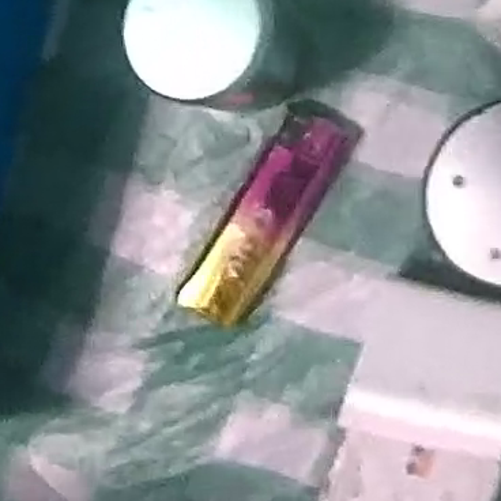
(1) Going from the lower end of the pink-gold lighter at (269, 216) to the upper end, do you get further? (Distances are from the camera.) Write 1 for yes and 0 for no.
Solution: 0
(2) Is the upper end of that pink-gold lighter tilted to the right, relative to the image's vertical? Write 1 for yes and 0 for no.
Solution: 1
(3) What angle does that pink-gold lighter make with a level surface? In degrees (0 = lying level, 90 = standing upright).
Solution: 1°.
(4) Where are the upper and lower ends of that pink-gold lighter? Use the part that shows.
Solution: (331, 109) and (205, 321)
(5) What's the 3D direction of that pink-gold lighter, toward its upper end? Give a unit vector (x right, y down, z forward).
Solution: [0.49, -0.85, -0.22]
